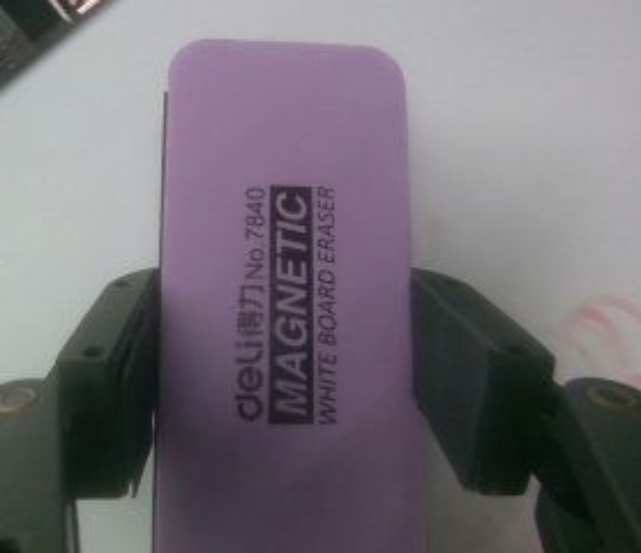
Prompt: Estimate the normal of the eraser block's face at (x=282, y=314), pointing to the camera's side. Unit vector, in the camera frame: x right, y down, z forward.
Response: x=0.20, y=-0.10, z=-0.97

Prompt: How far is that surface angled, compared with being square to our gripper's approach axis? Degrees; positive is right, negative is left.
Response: 2

